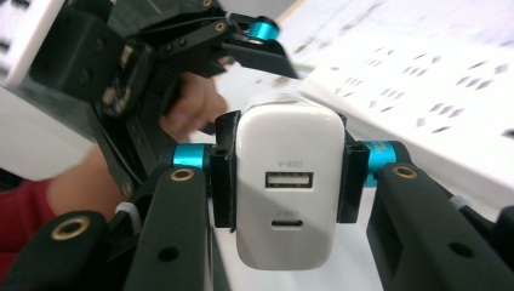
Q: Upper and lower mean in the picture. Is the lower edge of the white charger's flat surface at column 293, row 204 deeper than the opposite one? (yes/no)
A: Yes
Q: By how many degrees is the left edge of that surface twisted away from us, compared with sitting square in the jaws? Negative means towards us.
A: 2
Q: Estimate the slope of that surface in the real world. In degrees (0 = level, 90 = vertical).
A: 63 deg
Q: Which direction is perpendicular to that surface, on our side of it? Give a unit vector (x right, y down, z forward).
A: (-0.03, 0.23, -0.97)
